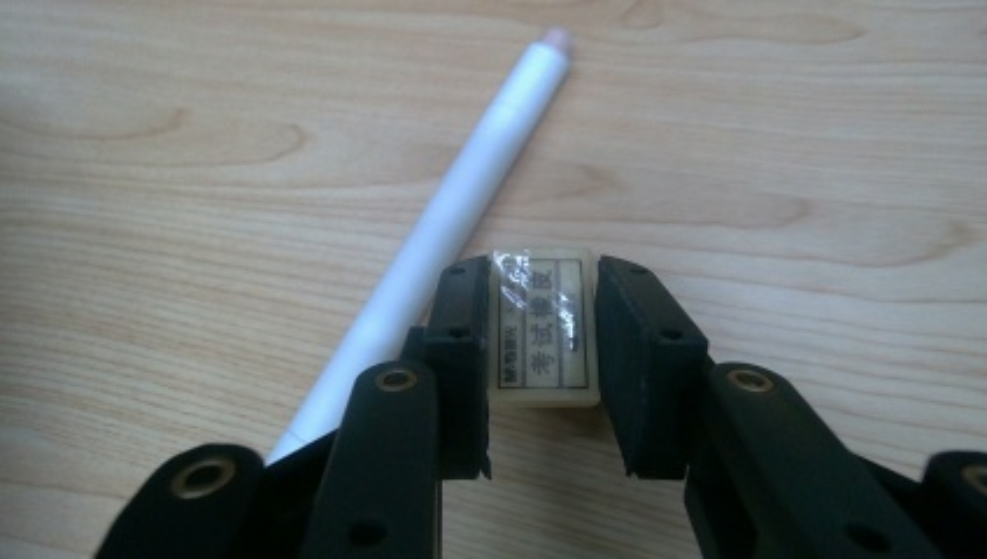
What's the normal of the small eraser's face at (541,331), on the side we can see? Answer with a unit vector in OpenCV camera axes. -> x=0.03, y=-0.31, z=-0.95
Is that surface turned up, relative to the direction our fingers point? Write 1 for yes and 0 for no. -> 1
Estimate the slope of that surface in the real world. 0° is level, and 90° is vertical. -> 8°
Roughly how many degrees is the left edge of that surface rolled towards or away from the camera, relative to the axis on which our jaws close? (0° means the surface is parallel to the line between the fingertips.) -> 1° towards
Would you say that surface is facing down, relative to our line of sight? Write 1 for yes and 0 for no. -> 0
